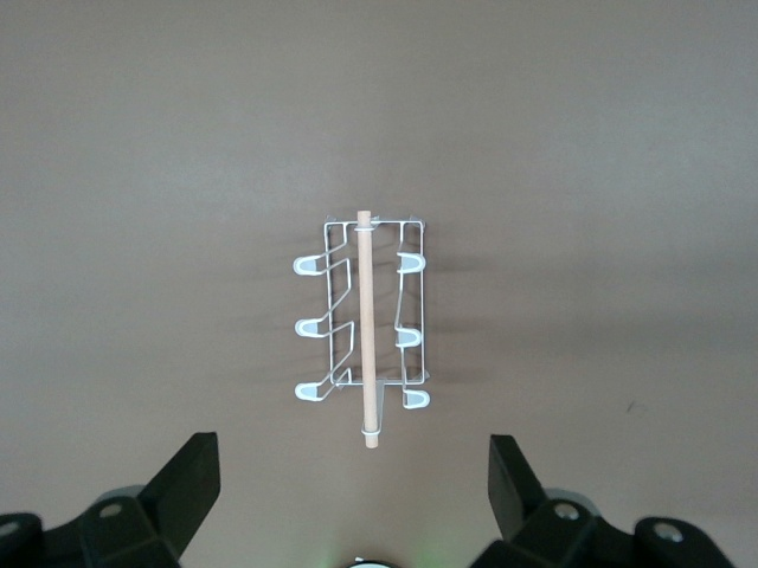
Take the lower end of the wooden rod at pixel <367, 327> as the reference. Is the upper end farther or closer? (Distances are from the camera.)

Closer.

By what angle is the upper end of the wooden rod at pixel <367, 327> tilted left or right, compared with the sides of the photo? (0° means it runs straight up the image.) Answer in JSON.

{"direction": "left", "degrees": 2}

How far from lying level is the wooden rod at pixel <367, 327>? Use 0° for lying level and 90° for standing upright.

1°.

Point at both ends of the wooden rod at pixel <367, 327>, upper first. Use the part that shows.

<363, 211> and <371, 448>

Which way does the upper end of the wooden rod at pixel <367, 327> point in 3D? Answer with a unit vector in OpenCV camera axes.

[-0.03, -0.99, -0.16]

